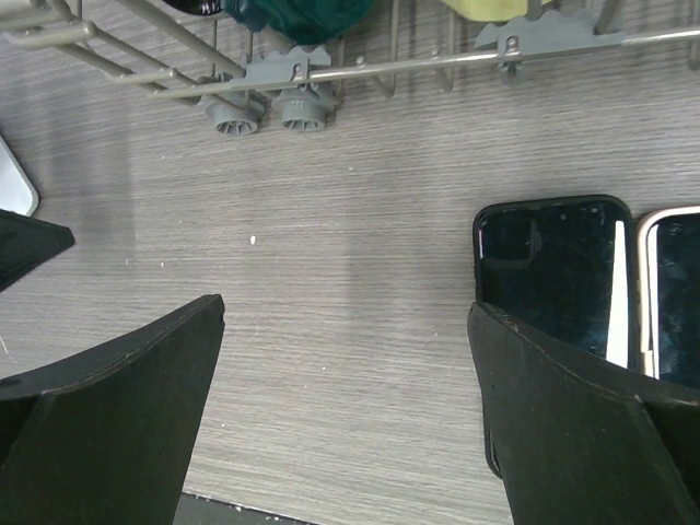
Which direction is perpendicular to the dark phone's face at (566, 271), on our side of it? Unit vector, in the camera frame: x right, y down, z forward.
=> [-0.36, 0.06, -0.93]
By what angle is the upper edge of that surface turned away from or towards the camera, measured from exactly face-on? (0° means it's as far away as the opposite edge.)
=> Towards the camera by 5 degrees
